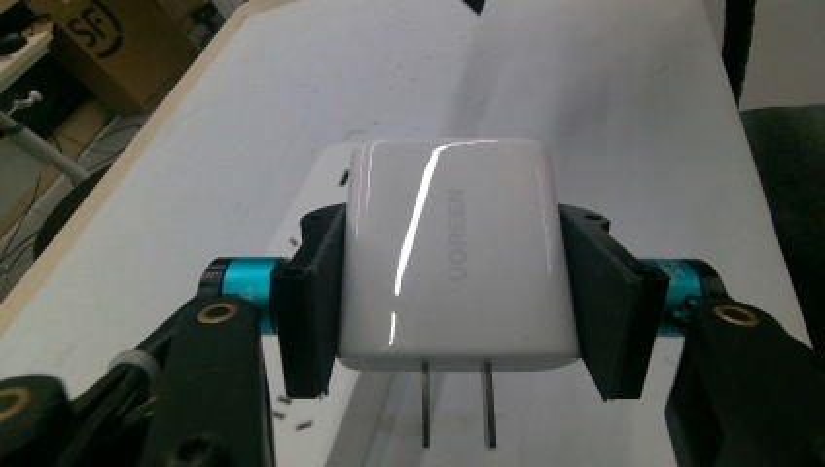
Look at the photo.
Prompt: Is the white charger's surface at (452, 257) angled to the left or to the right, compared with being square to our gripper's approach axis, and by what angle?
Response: 4° to the left

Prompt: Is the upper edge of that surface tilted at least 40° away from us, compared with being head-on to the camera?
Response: No

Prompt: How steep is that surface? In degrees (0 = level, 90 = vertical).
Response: 21°

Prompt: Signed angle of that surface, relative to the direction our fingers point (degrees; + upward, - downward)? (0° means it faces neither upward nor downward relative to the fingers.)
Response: 40

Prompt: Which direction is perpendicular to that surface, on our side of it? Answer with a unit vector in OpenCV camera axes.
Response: [-0.06, -0.38, -0.92]

